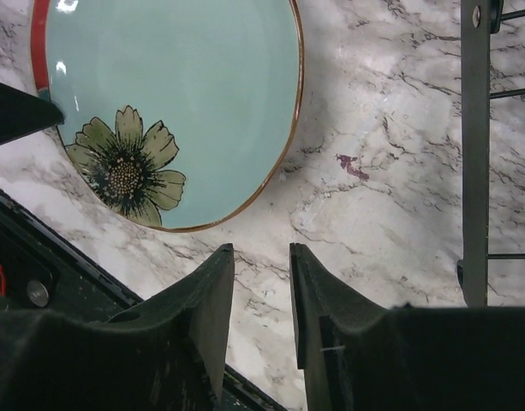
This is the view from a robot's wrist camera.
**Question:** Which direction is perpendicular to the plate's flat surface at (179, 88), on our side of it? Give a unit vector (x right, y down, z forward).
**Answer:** x=-0.40, y=0.10, z=-0.91

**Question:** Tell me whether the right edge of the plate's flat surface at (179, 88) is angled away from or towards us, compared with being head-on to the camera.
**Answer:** Towards us

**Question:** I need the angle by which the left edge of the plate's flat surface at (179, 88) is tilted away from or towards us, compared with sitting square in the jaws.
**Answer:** Away from us by 21°

